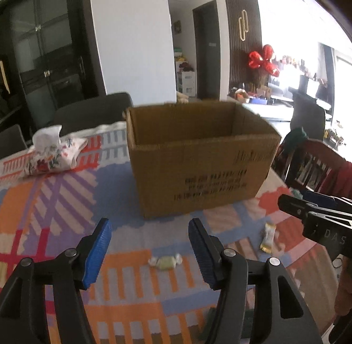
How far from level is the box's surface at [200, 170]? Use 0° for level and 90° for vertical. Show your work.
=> Normal (right, down, forward): x=0.22, y=0.67, z=-0.71
Up: x=0.01, y=-0.74, z=-0.67
Result: 89 degrees
